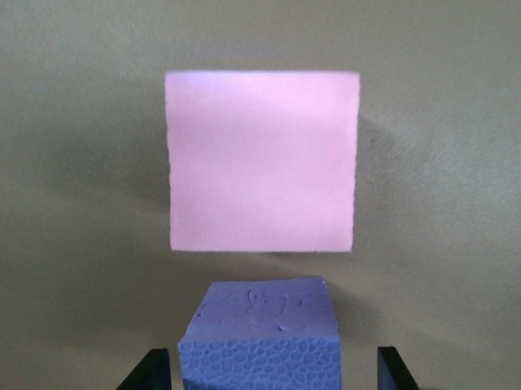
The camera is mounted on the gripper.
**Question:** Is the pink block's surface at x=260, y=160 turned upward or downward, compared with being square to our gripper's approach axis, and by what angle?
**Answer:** 3 degrees down

